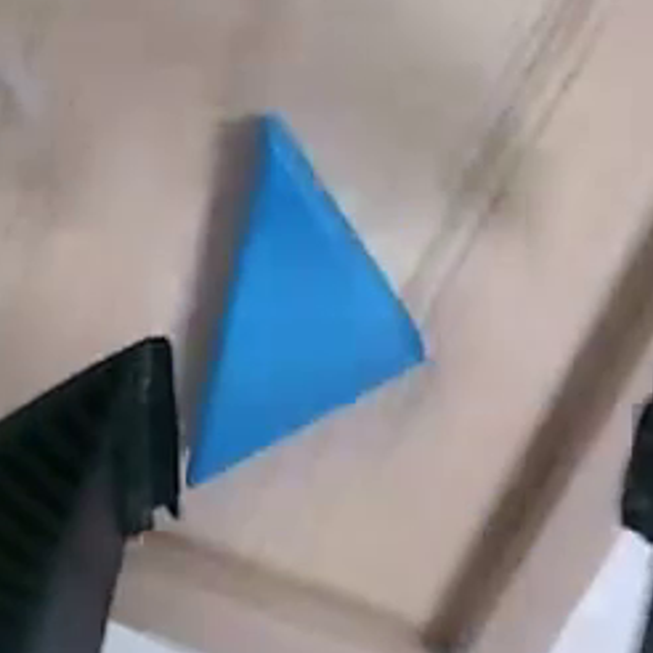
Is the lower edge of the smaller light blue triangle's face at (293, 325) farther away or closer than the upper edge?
Farther away.
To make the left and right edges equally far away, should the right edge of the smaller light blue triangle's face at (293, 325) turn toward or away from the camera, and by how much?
Turn it 2 deg away from the camera.
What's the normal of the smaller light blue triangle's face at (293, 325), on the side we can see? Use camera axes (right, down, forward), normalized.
x=0.00, y=0.44, z=-0.90
